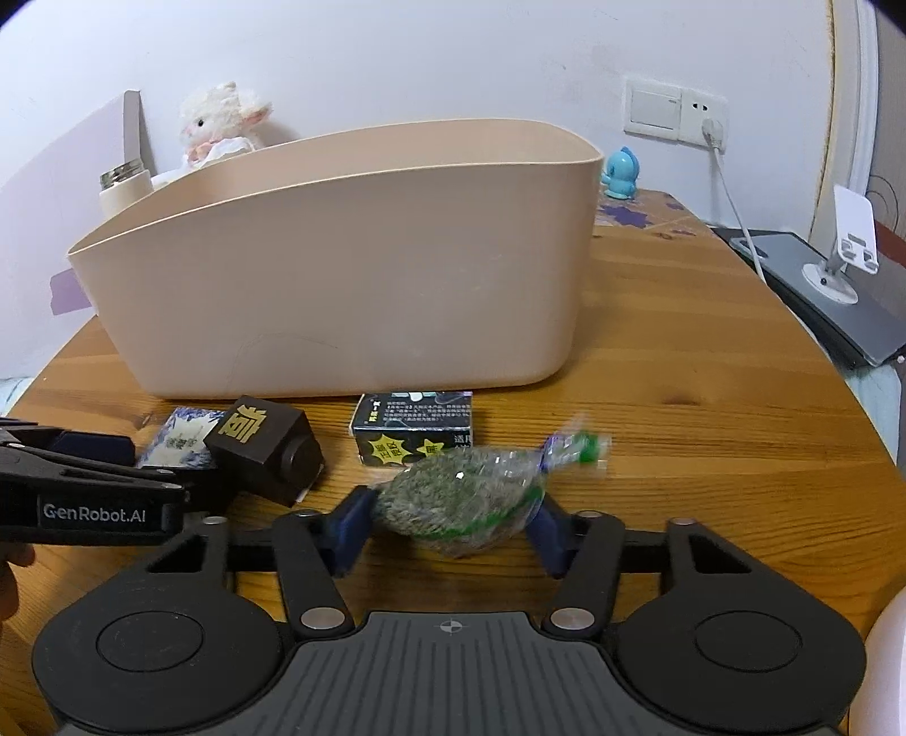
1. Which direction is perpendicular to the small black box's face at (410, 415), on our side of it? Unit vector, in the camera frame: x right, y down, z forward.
(-0.06, -0.79, -0.61)
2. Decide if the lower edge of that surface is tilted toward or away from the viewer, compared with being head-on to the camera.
Toward the viewer.
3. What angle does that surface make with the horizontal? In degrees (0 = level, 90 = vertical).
1°.
